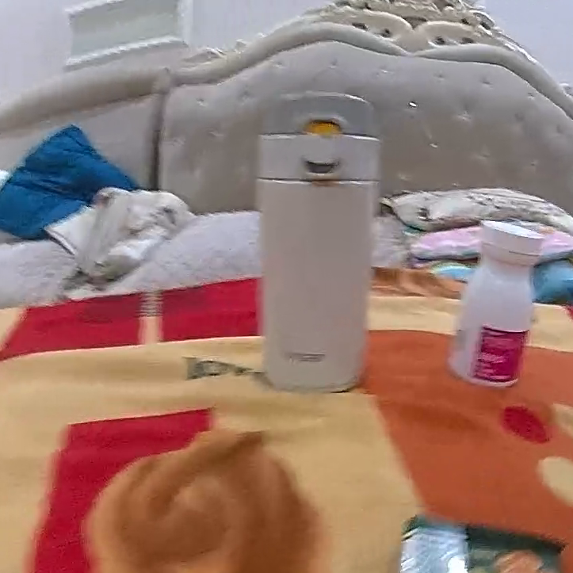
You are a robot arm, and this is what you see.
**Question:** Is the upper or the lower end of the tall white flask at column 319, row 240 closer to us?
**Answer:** upper

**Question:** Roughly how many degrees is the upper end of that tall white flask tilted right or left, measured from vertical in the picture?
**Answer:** 1 degree right

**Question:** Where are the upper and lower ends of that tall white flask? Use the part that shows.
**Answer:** column 323, row 93 and column 317, row 391

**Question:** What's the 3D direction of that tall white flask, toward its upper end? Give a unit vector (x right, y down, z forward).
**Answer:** (-0.02, -0.94, -0.33)

